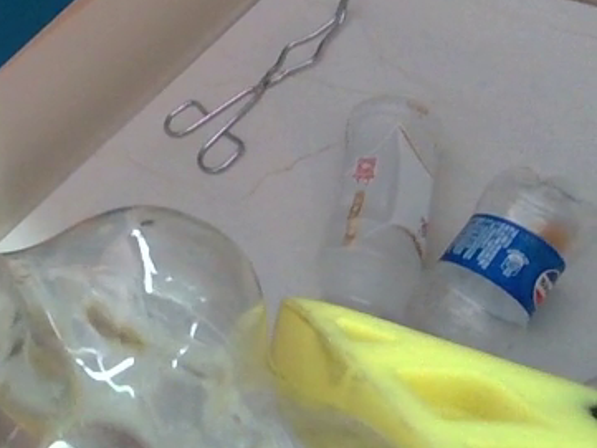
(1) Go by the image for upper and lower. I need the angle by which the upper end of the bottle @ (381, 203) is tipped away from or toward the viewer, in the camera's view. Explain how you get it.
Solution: Ends: upper (396, 96); lower (364, 313)
Axis, lower to upper (right, down, forward): x=0.21, y=-0.89, z=0.41
Result: away from the viewer by 28°
